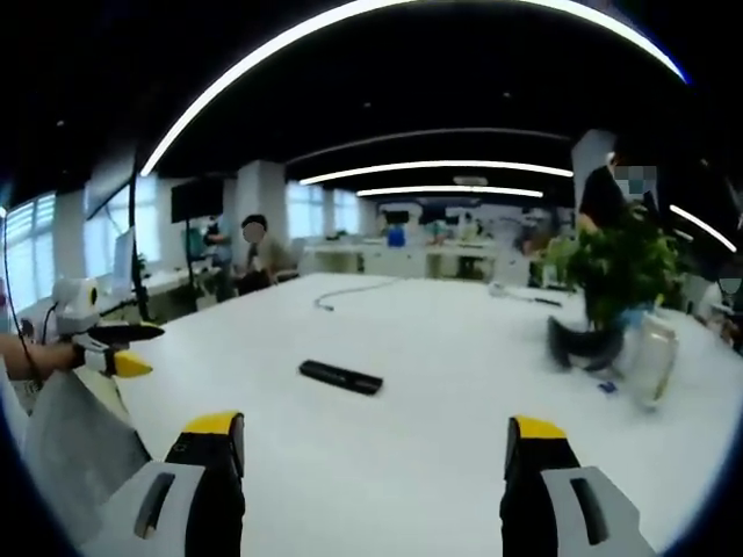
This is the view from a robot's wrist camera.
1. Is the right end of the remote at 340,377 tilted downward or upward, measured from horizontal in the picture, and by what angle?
16° downward.
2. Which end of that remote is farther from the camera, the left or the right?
The left end.
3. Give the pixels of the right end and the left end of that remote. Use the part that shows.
381,388 and 299,365
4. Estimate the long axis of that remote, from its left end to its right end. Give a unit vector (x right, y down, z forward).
(0.91, 0.06, -0.42)
